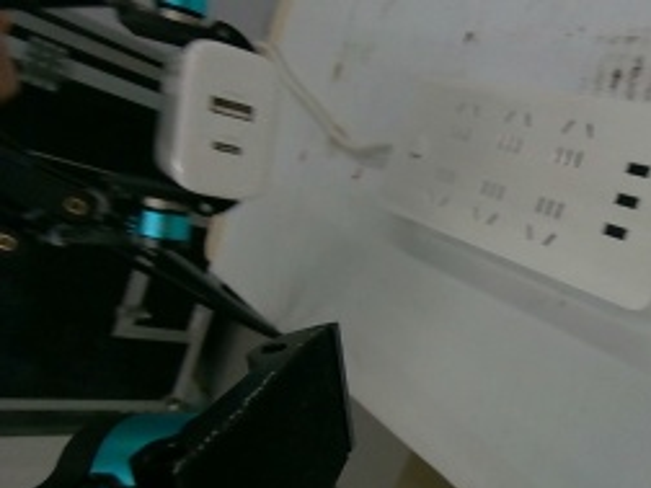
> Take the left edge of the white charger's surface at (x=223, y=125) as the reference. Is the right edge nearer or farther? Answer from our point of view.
farther
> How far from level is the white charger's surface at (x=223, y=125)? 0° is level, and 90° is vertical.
80°
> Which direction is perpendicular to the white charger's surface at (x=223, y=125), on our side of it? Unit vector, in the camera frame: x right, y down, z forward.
x=0.28, y=0.19, z=-0.94
